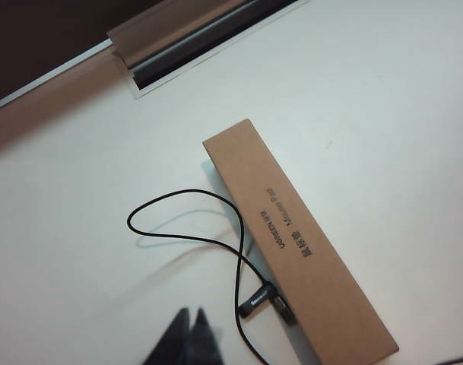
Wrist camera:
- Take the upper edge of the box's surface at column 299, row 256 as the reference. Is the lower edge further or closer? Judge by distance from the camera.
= closer
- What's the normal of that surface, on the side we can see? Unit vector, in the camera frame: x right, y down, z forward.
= [-0.22, -0.44, -0.87]
